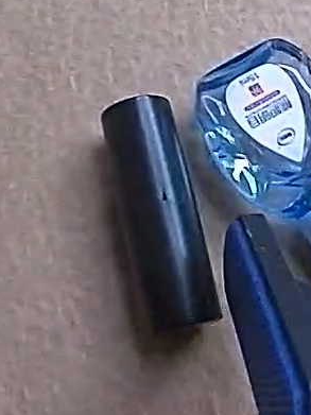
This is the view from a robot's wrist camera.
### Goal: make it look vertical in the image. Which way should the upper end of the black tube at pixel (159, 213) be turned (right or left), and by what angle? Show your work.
Ends: upper (136, 96); lower (182, 328)
Result: Turn it right by 11 degrees.

